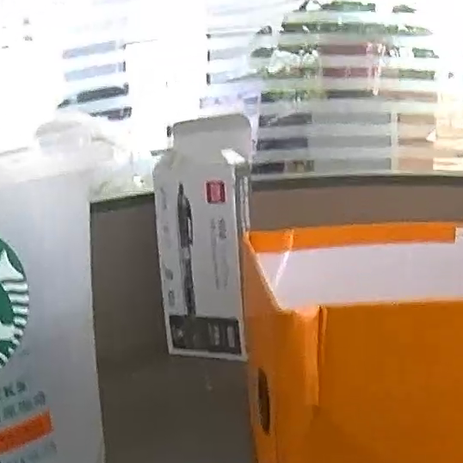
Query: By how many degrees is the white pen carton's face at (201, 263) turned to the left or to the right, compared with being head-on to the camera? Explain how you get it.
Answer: Normal (right, down, forward): (-0.57, 0.18, -0.80)
Result: 38° to the left
